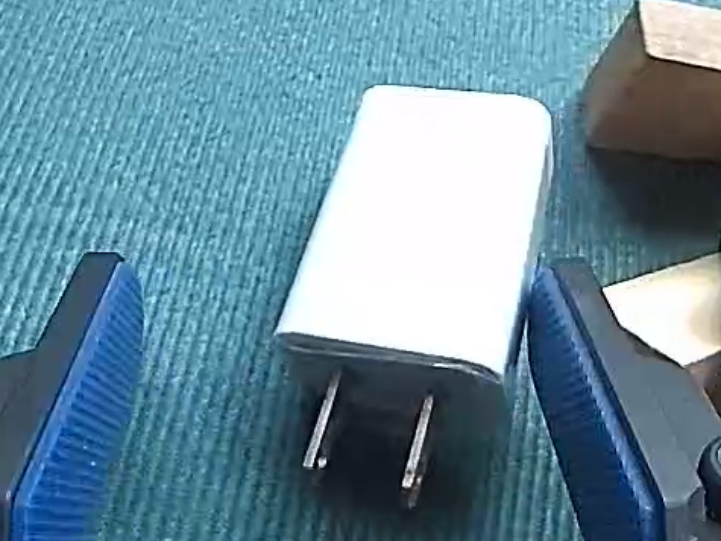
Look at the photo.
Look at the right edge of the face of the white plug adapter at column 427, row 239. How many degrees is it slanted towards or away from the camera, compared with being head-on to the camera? Away by 4 degrees
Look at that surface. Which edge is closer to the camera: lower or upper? Lower
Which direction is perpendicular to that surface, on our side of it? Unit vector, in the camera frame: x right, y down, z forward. x=0.01, y=-0.54, z=-0.84
